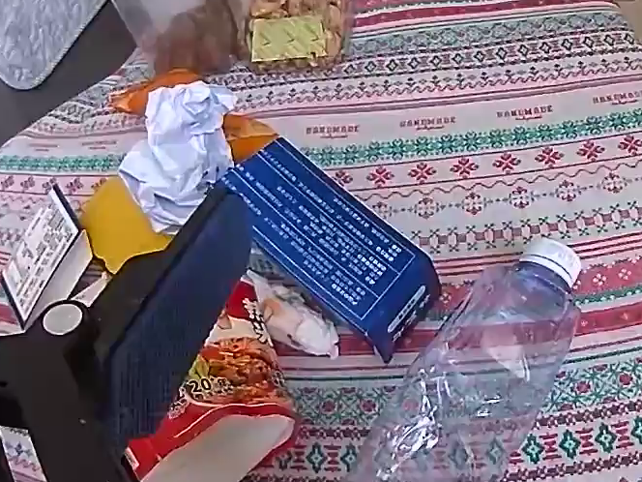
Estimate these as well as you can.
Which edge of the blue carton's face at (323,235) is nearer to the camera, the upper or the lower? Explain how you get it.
Normal (right, down, forward): x=0.05, y=-0.34, z=-0.94
Result: Lower.
